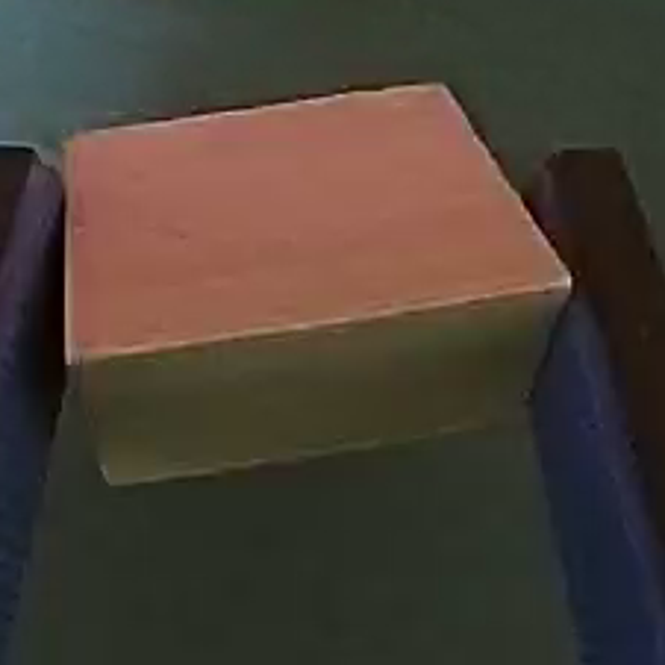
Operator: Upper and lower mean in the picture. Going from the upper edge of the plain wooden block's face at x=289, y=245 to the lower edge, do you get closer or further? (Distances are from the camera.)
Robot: Closer
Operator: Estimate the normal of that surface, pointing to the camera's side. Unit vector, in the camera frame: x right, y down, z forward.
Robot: (-0.09, -0.75, -0.65)
